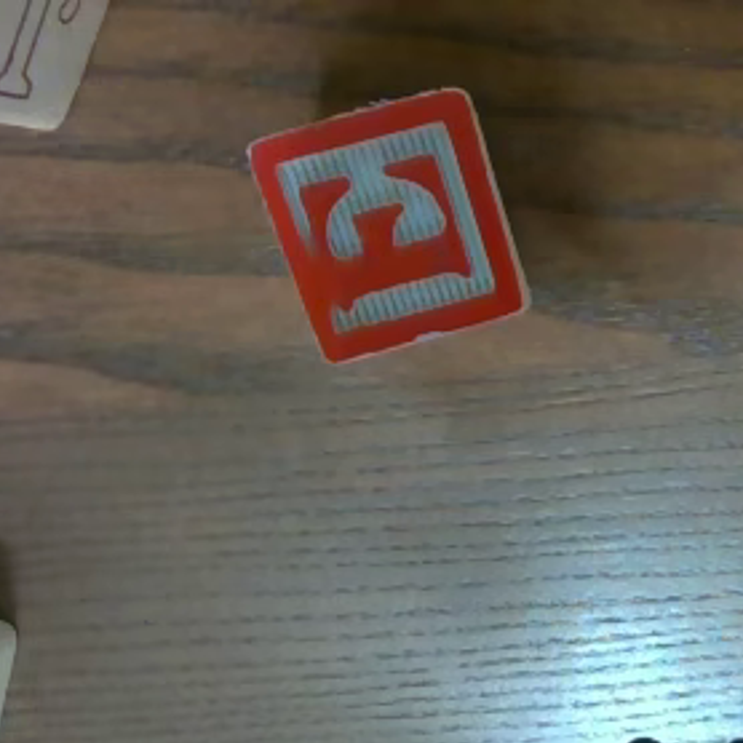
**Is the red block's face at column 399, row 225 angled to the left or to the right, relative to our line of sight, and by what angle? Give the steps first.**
Normal (right, down, forward): (-0.21, 0.16, -0.97)
Result: 10° to the left

